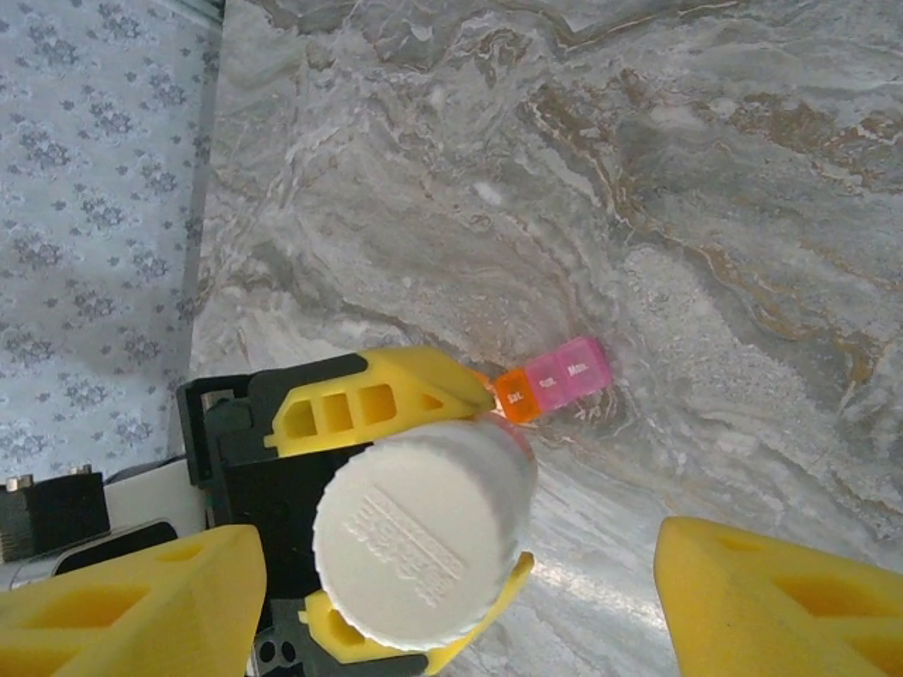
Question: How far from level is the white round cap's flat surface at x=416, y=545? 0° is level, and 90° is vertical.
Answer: 24 degrees

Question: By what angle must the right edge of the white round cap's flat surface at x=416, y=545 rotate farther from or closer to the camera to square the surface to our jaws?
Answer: turn it 10 degrees farther from the camera

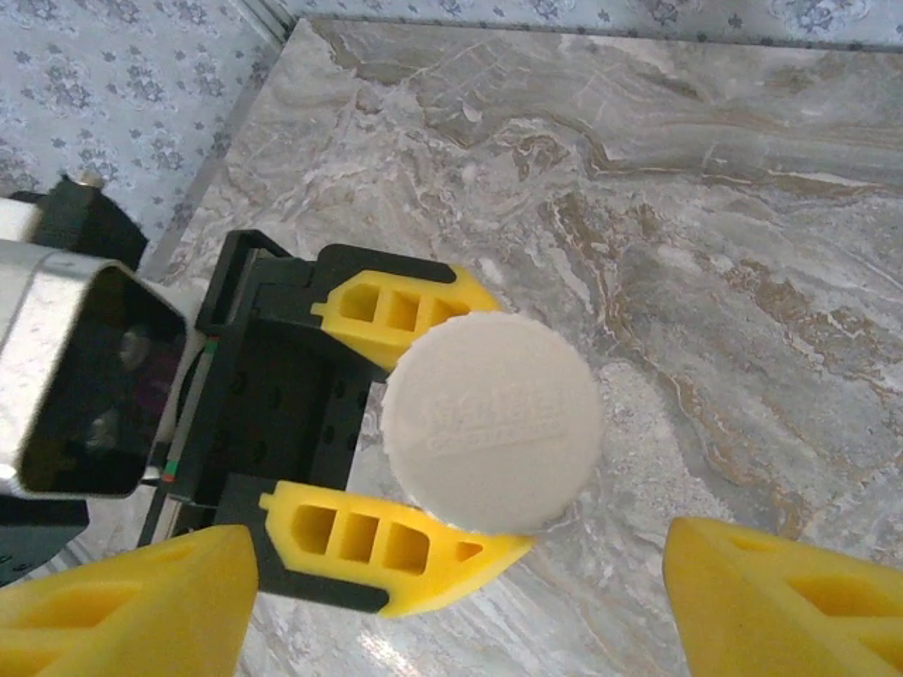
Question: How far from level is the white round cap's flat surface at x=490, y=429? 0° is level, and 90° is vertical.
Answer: 25 degrees

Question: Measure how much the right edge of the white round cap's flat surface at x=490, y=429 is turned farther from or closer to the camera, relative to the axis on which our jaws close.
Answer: 1 degree farther

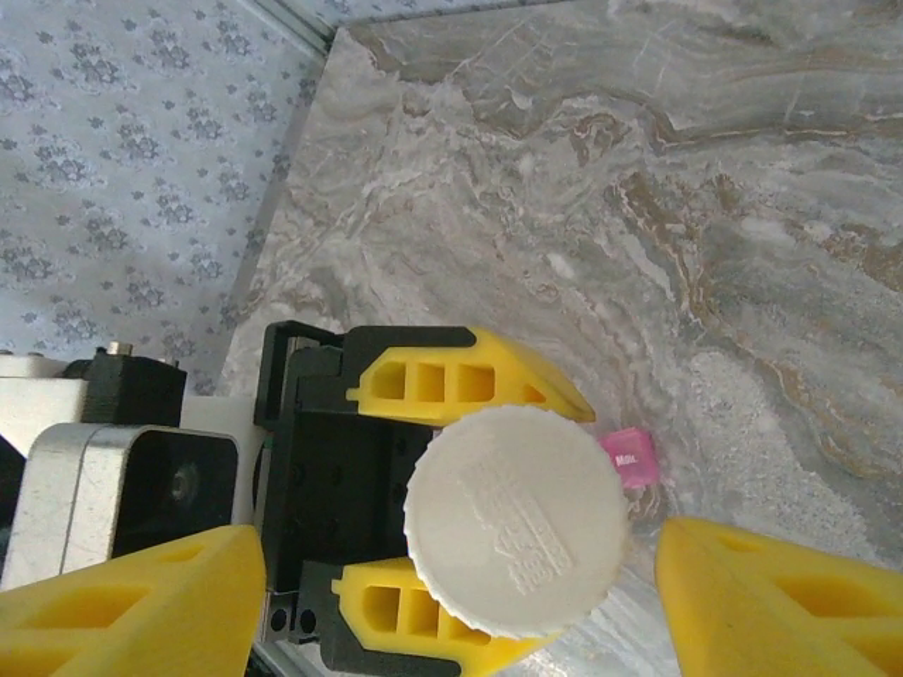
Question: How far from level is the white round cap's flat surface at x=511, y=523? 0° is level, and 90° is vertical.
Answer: 25 degrees

